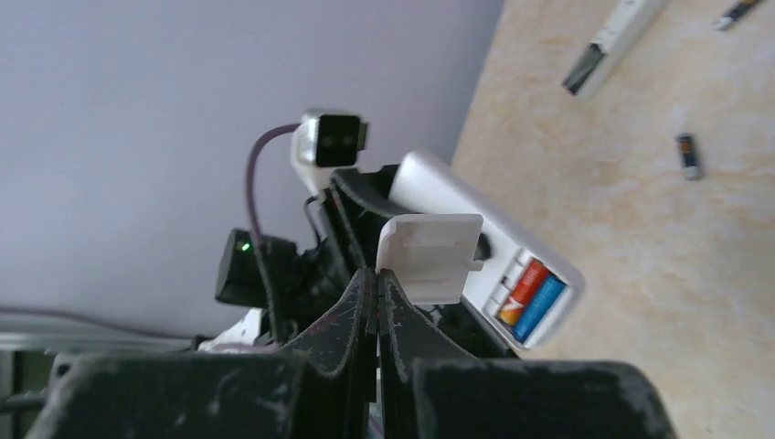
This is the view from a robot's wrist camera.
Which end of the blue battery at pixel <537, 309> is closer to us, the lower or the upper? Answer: upper
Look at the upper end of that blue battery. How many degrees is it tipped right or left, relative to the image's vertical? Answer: 36 deg right
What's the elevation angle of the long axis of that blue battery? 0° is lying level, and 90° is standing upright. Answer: 2 deg
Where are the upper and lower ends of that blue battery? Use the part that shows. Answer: <559, 278> and <515, 339>
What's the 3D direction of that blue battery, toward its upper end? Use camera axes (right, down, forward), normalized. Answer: [0.29, -0.80, -0.52]
